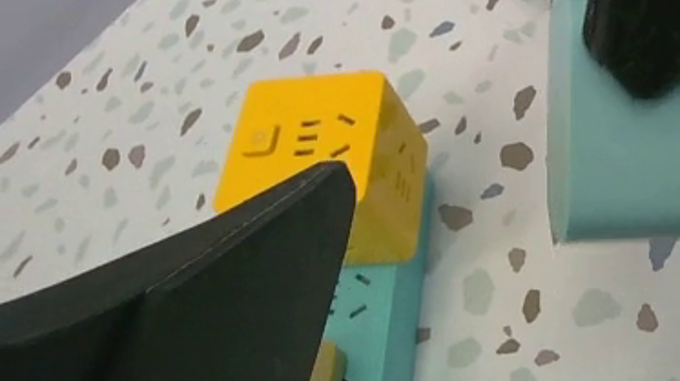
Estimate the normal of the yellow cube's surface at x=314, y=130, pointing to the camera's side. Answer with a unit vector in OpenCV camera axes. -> (-0.38, -0.43, -0.82)
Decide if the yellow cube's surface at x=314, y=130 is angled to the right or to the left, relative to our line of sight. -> Left.
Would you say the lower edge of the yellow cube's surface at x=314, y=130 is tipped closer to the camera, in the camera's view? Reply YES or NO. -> YES
